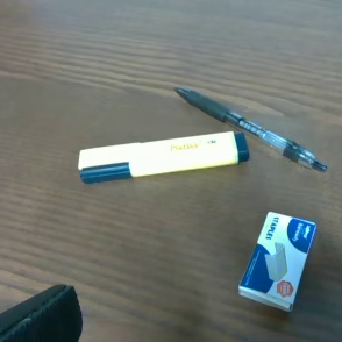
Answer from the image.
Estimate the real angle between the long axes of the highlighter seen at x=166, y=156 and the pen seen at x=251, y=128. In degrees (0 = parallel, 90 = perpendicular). 48 degrees.
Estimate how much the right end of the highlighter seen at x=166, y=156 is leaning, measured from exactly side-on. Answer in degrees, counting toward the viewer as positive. 3
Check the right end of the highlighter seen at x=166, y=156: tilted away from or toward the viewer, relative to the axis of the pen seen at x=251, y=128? Away from the viewer.
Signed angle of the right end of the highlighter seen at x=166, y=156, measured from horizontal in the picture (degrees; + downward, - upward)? -8
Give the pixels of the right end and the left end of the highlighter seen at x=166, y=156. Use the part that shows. x=247, y=146 and x=78, y=168
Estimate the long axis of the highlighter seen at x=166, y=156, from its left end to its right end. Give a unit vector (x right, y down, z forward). (0.99, -0.14, -0.05)
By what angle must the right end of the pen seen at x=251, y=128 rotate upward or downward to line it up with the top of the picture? Turn it upward by 28 degrees.
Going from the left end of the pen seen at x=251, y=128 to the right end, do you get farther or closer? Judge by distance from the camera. Closer.
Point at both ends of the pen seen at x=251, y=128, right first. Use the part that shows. x=326, y=168 and x=175, y=88
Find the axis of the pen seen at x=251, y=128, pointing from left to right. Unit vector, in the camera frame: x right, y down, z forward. (0.72, 0.47, -0.51)
